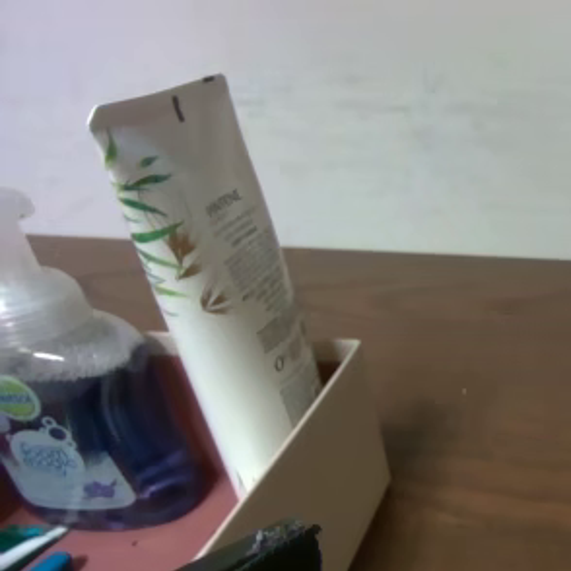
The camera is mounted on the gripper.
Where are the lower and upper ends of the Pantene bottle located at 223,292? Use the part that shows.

287,478 and 149,79

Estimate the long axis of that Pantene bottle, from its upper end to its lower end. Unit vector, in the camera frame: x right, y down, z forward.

x=0.23, y=0.93, z=0.30

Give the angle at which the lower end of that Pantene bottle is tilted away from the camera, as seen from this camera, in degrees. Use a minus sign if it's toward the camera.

18

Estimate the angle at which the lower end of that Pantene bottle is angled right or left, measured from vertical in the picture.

Right by 19 degrees

